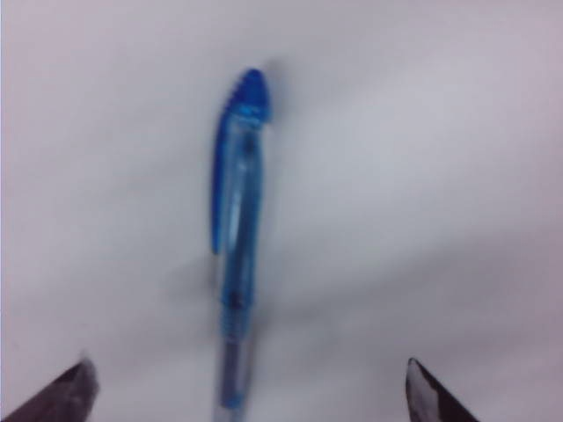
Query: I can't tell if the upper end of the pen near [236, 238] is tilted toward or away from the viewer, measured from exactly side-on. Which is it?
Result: toward the viewer
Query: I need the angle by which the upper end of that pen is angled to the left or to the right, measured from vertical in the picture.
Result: 2 degrees to the right
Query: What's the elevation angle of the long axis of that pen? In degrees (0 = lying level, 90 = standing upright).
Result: 2 degrees
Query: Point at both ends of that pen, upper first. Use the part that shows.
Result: [240, 67] and [231, 421]
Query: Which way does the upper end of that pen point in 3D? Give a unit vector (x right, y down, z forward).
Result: (0.06, -0.93, -0.37)
